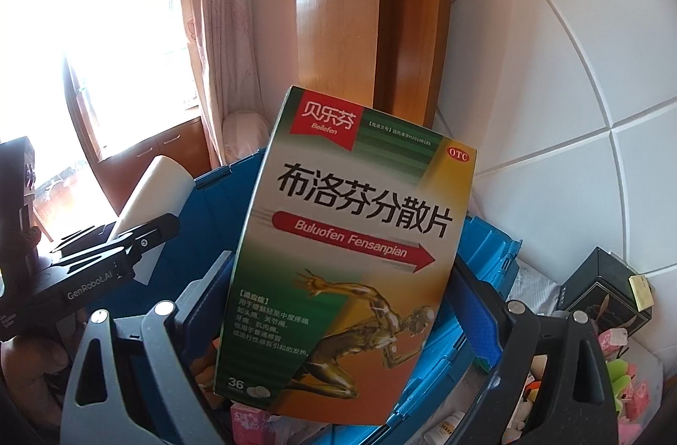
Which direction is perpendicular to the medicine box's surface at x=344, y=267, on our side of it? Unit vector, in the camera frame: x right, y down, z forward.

(0.12, 0.02, -0.99)

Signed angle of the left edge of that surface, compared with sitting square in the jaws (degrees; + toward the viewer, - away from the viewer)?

7

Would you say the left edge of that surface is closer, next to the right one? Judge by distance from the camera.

Yes

